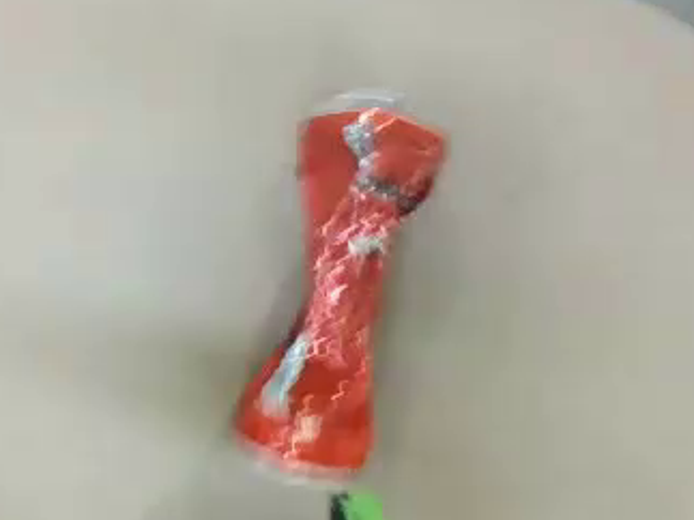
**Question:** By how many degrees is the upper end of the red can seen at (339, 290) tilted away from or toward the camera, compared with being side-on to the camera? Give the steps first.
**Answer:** Ends: upper (373, 105); lower (298, 473)
Axis, lower to upper (right, down, forward): x=0.20, y=-0.98, z=-0.03
Result: 4 deg toward

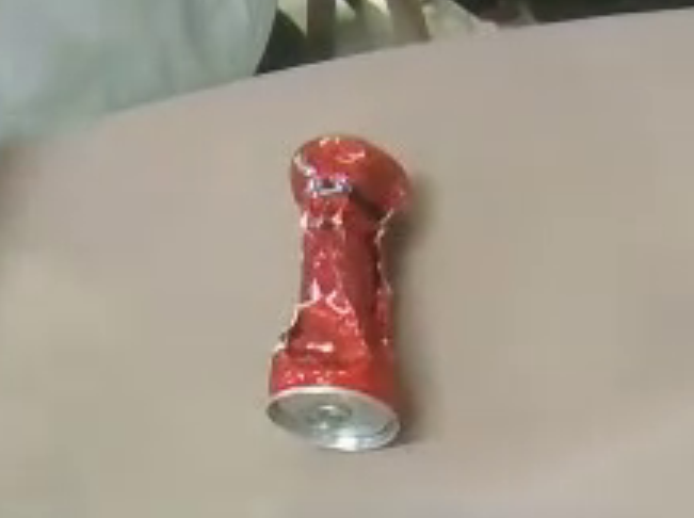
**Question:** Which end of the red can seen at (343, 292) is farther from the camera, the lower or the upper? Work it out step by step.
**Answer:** Ends: upper (352, 138); lower (330, 447)
Axis, lower to upper (right, down, forward): x=0.08, y=-0.85, z=0.51
Result: upper

